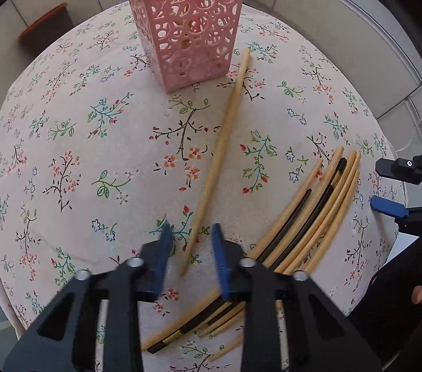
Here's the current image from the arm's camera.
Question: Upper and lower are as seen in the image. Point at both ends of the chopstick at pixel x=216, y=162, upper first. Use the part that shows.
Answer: x=248, y=48 and x=179, y=275

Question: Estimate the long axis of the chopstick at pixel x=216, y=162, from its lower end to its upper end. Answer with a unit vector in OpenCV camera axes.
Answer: x=0.29, y=-0.93, z=0.21

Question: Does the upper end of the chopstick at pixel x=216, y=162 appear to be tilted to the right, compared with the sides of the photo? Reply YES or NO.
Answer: YES

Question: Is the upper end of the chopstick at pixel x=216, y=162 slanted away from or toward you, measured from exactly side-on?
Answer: Away from me

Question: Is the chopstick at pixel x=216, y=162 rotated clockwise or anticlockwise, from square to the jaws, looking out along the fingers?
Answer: Clockwise

